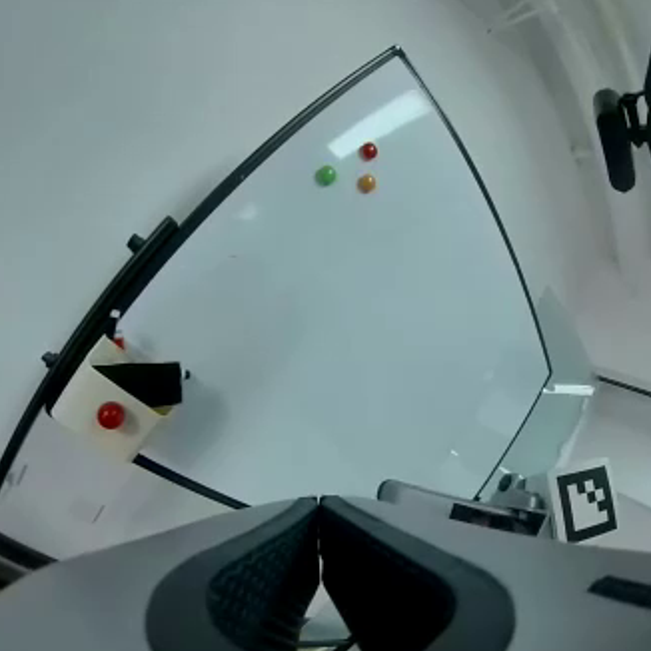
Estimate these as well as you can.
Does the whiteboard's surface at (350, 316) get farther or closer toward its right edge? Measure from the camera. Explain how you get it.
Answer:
Normal (right, down, forward): [0.47, 0.15, -0.87]
Result: farther
